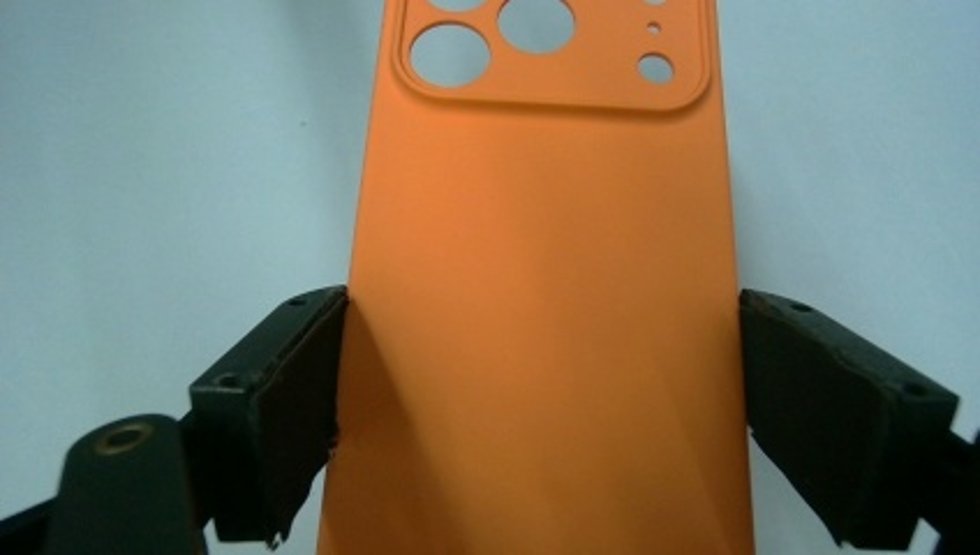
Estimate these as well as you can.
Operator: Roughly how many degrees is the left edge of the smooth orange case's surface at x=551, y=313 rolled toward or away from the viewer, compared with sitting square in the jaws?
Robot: 0°.
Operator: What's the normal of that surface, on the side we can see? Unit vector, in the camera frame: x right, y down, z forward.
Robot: [0.01, -0.21, -0.98]
